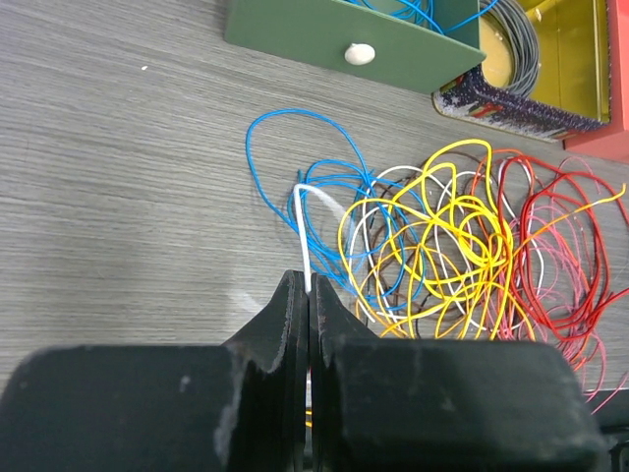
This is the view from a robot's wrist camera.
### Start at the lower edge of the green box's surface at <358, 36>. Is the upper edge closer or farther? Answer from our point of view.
closer

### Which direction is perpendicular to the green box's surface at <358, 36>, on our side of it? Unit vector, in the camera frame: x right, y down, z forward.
[-0.02, 0.99, -0.12]

